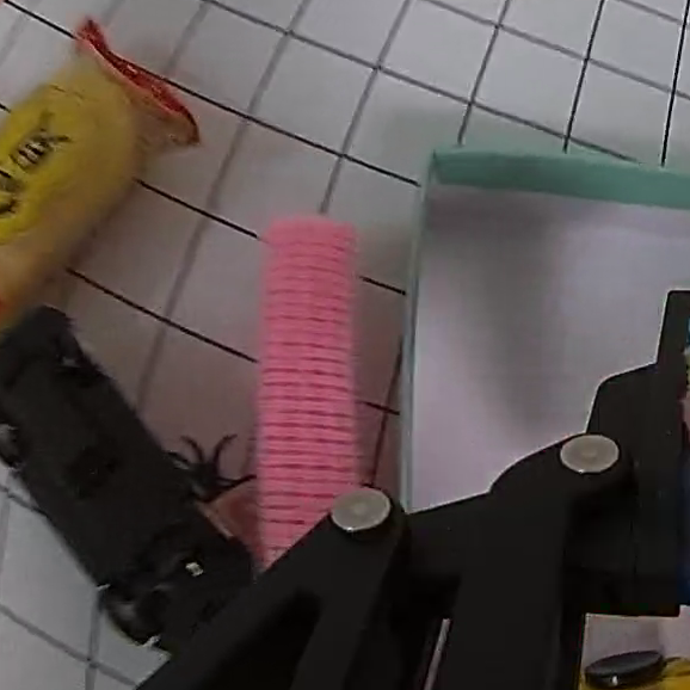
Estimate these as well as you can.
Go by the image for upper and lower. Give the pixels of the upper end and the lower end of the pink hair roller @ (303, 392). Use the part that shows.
(317, 216) and (305, 568)

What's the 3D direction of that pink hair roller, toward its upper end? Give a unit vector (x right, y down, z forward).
(0.07, -0.97, 0.25)

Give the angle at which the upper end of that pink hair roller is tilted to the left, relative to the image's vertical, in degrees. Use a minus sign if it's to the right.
-2

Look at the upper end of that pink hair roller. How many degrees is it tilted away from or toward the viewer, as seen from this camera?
away from the viewer by 11 degrees

